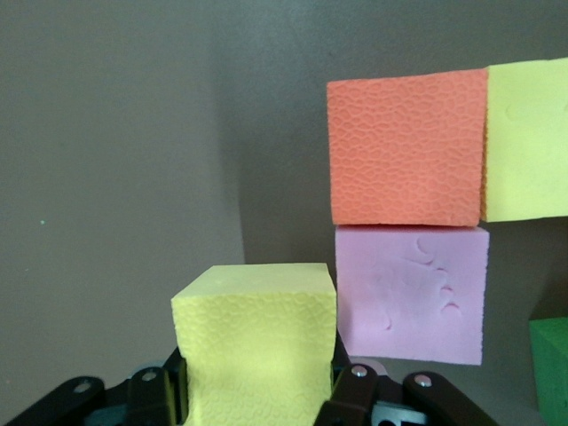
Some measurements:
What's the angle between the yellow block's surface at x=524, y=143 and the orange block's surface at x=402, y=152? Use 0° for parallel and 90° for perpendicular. 2°
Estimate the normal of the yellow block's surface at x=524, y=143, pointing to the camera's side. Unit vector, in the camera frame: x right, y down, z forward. x=-0.21, y=0.19, z=-0.96
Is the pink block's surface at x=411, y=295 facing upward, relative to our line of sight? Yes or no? No
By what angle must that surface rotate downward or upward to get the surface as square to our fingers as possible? Turn it 4° up
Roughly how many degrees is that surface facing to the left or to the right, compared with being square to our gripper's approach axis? 11° left
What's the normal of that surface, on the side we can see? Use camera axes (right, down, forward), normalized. x=-0.19, y=0.18, z=-0.96
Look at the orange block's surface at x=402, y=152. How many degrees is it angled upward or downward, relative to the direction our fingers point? 3° down
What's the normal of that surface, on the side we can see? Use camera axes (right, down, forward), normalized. x=-0.21, y=0.17, z=-0.96
